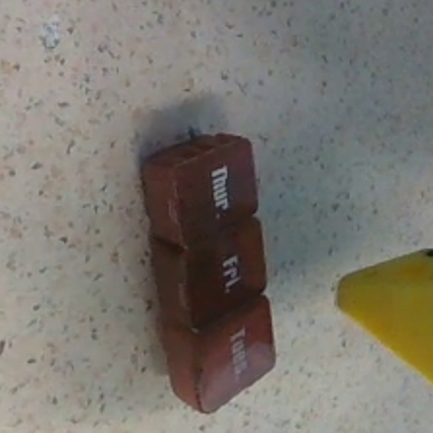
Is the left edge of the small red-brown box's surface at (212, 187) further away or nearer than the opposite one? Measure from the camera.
Nearer.
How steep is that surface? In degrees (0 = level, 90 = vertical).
2 degrees.
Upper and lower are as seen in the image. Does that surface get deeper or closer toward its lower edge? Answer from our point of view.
Deeper.
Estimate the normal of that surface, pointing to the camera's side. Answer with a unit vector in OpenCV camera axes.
[0.69, 0.20, -0.70]
